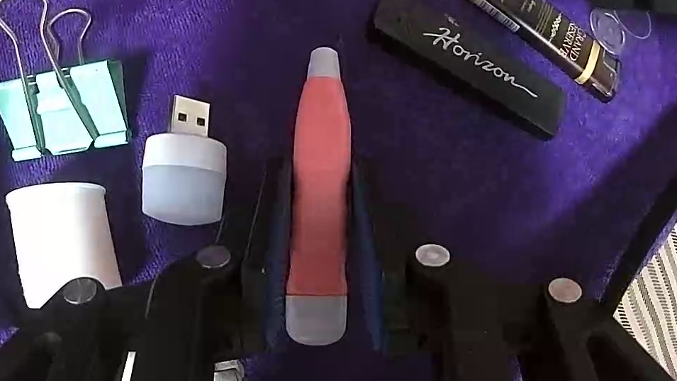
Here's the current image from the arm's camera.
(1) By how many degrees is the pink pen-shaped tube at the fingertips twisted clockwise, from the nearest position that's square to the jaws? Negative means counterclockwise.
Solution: 3
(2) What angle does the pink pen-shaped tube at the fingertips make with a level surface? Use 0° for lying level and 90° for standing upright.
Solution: 1 deg
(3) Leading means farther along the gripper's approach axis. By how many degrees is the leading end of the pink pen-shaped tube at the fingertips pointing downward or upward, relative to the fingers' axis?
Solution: Up by 49 deg
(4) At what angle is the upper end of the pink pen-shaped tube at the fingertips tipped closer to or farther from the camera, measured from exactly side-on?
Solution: Farther by 9 deg
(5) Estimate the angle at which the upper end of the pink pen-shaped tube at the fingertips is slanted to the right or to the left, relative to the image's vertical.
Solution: Right by 2 deg
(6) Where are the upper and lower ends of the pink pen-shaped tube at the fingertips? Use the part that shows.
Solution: 324,47 and 314,345
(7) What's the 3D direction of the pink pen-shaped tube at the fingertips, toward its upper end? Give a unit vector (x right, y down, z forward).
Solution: (0.02, -0.99, 0.16)
